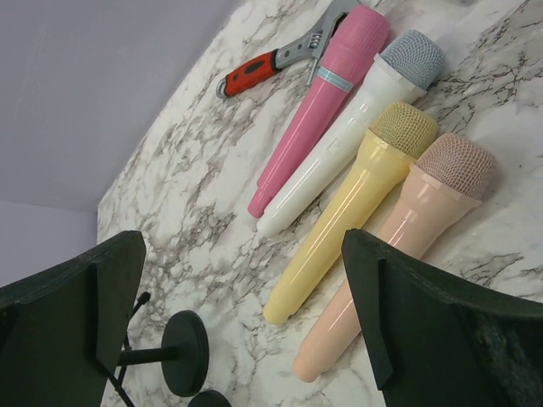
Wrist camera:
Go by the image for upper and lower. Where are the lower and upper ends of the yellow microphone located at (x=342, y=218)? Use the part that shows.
(x=269, y=322) and (x=418, y=109)

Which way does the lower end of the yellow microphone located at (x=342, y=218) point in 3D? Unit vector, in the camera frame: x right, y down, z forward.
[-0.44, 0.78, 0.45]

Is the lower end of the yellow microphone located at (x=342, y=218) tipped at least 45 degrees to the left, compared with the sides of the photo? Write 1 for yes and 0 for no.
0

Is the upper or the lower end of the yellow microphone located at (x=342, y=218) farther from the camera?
The lower end.

